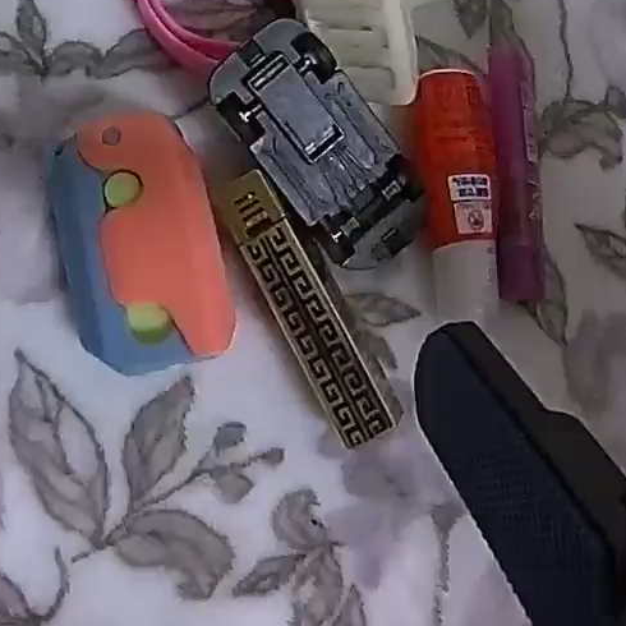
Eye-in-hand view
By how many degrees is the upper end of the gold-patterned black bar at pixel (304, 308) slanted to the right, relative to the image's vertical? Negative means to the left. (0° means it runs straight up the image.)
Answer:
-29
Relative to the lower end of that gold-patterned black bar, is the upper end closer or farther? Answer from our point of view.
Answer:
closer
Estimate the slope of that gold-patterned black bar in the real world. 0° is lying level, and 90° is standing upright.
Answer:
10°
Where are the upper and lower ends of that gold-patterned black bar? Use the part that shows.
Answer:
(231, 177) and (375, 440)
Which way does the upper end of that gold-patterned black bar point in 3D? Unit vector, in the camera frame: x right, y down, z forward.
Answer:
x=-0.48, y=-0.86, z=-0.18
